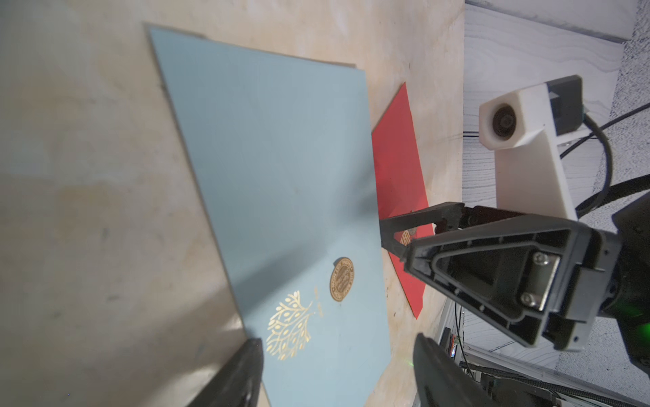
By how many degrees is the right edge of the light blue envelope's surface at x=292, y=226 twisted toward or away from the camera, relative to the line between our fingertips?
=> 52° away from the camera
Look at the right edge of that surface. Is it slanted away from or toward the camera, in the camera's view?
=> away from the camera
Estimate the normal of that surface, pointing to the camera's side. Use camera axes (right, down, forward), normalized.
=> x=0.77, y=0.06, z=-0.64
